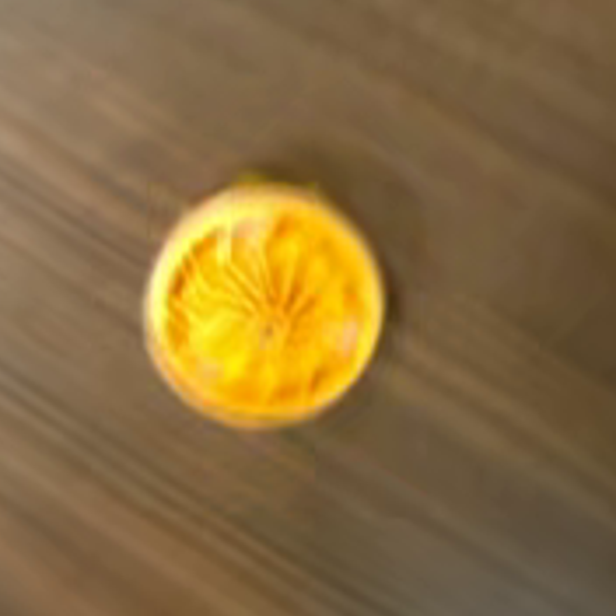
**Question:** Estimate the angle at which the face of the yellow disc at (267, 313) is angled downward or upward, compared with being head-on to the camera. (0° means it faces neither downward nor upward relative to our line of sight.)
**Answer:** 18 degrees downward.

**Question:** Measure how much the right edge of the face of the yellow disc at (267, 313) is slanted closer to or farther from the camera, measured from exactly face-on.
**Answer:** 3 degrees farther from the camera.

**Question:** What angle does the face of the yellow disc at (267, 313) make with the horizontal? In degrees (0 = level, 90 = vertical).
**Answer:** 3 degrees.

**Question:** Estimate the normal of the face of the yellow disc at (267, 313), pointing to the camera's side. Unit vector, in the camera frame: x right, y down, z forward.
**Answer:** [0.09, 0.31, -0.95]

